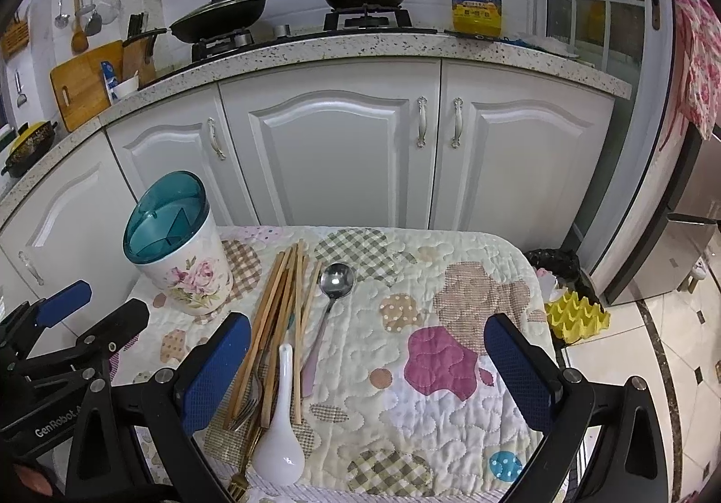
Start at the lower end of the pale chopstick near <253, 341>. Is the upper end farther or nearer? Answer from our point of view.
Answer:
Farther.
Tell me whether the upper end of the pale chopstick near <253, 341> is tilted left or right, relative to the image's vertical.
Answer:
Right.
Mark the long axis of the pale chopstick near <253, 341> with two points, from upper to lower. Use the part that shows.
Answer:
<284, 252> and <229, 430>
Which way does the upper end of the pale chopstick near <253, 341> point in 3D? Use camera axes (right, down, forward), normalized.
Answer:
[0.11, -0.75, 0.66]
